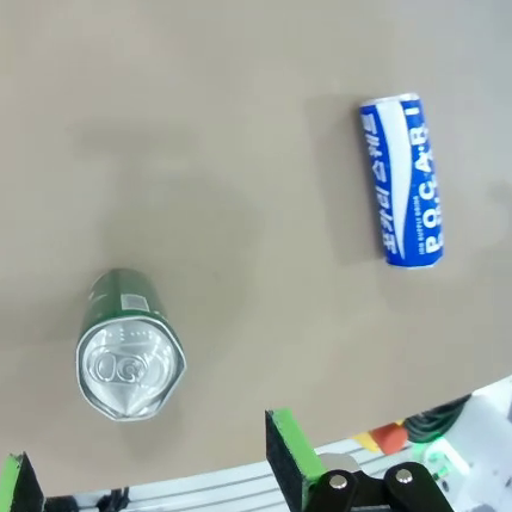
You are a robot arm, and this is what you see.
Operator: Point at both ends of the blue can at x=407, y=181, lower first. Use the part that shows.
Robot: x=415, y=267 and x=392, y=96
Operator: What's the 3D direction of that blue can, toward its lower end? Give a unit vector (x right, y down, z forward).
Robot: (0.17, 0.95, 0.27)
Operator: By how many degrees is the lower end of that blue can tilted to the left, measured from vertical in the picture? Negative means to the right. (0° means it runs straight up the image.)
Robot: -8
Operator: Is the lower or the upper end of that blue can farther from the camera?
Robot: lower
